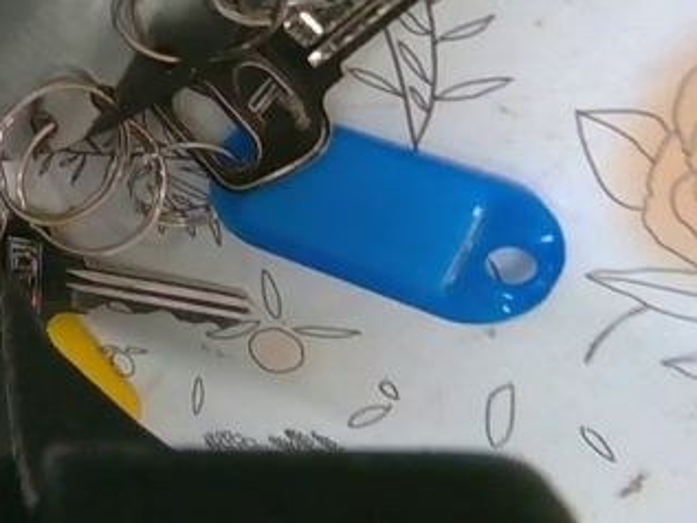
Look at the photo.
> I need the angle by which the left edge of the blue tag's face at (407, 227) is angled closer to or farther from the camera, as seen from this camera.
0°
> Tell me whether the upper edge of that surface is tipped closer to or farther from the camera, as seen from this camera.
Closer
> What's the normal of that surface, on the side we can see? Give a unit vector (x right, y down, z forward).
[-0.06, 0.39, -0.92]
